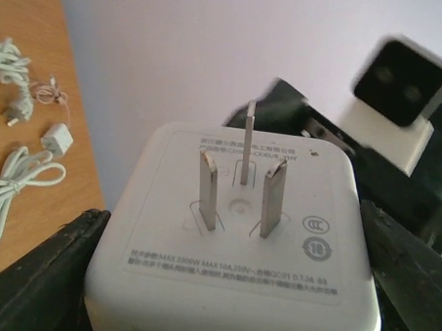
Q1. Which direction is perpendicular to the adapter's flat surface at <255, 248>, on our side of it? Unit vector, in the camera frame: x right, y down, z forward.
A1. (0.04, -0.70, -0.71)

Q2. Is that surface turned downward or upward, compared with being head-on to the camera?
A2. up

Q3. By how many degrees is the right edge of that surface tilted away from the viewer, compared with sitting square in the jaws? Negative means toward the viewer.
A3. 3

